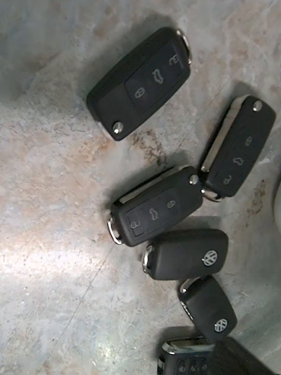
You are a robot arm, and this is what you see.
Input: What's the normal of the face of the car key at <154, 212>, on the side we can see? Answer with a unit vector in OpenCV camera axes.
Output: (0.43, 0.24, -0.87)
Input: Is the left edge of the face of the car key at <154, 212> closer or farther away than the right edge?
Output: closer
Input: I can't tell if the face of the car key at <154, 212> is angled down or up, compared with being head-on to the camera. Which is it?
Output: down
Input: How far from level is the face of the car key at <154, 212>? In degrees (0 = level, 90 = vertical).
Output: 5°
